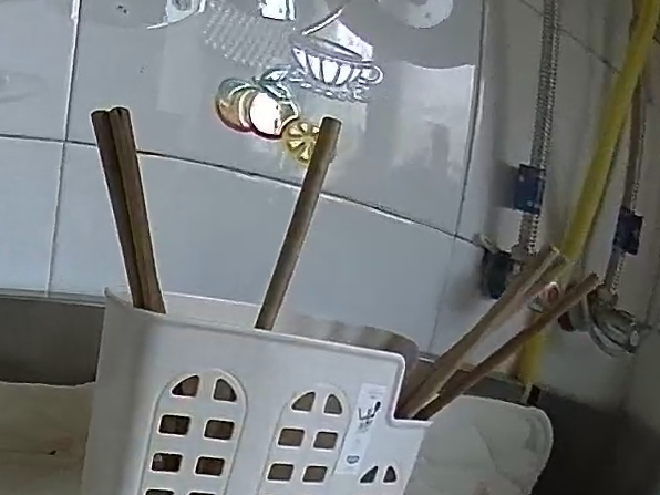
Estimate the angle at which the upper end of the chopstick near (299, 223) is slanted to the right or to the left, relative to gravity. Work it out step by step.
Ends: upper (333, 117); lower (261, 330)
Axis, lower to upper (right, down, forward): [0.36, -0.89, -0.28]
Up: [0.23, -0.97, -0.04]
Result: to the right by 8 deg
